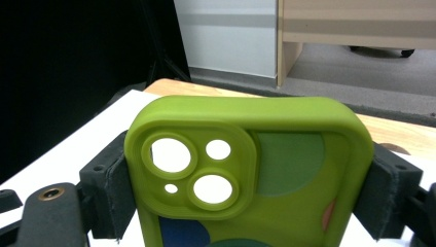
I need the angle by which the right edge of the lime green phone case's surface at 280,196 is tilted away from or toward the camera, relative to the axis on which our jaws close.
Toward by 2 degrees.

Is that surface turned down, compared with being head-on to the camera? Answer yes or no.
Yes.

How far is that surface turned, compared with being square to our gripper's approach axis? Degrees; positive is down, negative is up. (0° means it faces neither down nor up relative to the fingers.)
5

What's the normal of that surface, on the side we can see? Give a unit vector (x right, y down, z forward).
x=-0.03, y=0.39, z=-0.92

